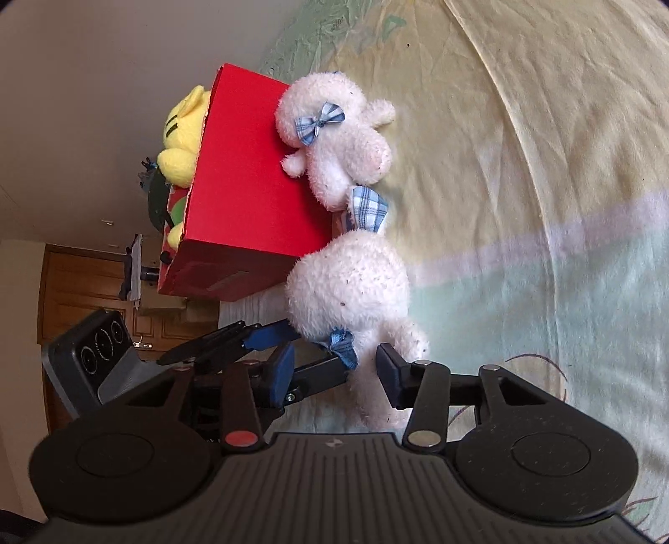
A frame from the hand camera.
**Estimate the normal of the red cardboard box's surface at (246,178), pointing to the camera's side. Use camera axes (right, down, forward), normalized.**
[0.59, -0.19, -0.79]

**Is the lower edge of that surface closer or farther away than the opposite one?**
Closer.

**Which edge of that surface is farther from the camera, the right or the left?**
Right.

